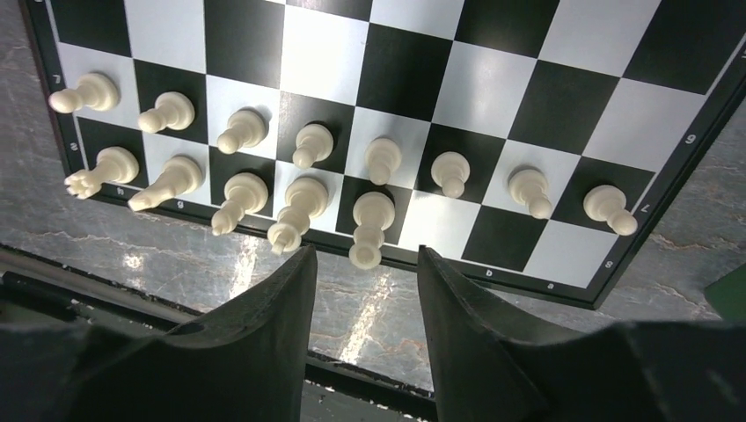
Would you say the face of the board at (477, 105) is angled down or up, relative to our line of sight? Down.
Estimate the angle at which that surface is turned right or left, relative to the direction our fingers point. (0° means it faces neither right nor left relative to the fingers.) Left by 7 degrees.
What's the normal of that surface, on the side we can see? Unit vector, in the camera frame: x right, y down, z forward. [-0.11, 0.50, -0.86]
